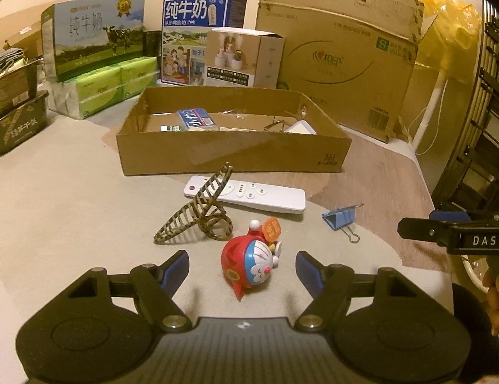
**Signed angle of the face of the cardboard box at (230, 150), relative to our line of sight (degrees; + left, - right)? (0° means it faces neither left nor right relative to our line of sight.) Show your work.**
Normal (right, down, forward): x=0.20, y=0.68, z=-0.70
Result: -10

